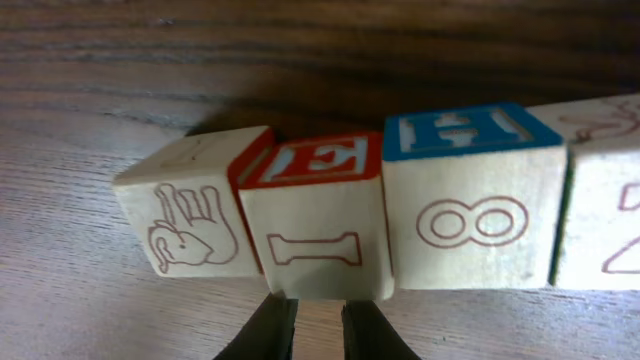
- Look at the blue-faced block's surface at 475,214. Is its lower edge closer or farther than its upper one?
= farther
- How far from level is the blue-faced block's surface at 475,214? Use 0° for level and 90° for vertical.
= 2°
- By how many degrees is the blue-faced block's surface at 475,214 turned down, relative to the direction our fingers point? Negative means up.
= 2
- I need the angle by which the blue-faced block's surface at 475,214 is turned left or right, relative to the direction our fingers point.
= 9° left
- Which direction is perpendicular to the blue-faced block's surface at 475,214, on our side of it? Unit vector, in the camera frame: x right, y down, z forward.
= [-0.15, 0.44, -0.89]
